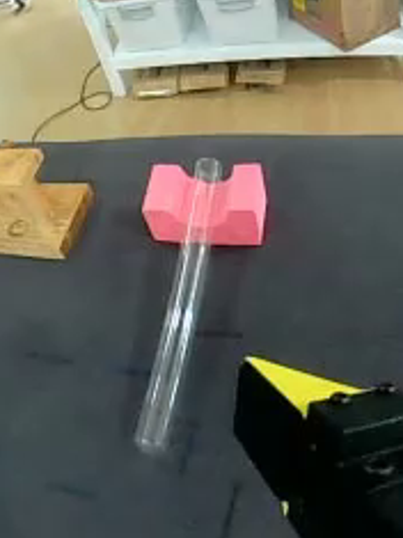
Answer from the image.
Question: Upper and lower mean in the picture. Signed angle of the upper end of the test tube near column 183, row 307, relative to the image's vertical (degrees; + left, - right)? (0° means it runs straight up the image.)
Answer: -12

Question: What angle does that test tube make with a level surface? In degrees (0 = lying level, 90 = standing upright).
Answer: 7°

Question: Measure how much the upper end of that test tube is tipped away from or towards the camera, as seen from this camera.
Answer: 22° away from the camera

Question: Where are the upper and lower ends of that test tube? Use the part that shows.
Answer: column 209, row 158 and column 148, row 454

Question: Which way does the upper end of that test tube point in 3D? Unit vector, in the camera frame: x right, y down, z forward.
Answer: (0.15, -0.90, 0.42)

